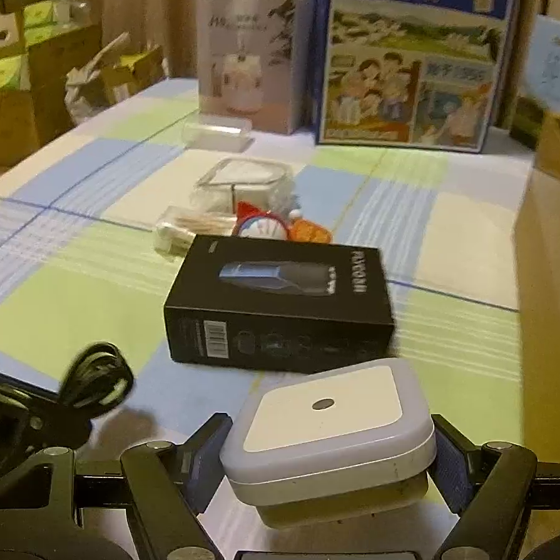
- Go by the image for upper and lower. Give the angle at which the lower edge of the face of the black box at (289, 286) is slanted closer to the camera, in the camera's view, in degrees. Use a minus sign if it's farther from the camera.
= 51
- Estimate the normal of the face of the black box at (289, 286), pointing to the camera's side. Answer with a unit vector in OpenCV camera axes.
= [0.02, -0.78, -0.62]
